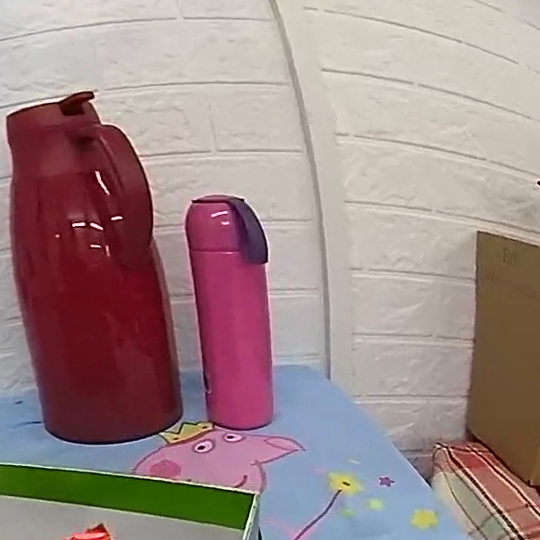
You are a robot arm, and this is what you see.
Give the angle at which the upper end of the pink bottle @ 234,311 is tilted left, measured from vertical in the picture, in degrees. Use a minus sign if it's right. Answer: 6
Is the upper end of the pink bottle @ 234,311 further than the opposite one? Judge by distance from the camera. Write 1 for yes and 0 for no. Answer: 0
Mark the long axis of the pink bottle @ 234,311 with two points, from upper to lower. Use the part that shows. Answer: 218,196 and 241,428
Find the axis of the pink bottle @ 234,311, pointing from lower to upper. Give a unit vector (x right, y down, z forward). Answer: (-0.04, -0.98, -0.20)
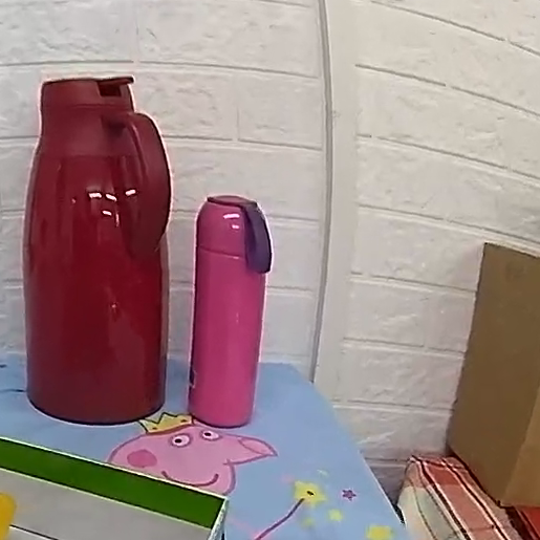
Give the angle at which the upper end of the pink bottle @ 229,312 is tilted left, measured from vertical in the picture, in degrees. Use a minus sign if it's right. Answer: -4
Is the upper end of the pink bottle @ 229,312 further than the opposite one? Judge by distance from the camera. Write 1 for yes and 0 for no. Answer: 0
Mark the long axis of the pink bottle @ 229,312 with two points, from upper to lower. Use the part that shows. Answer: 234,196 and 217,428
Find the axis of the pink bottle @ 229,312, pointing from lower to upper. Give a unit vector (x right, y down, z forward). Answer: (0.11, -0.96, -0.26)
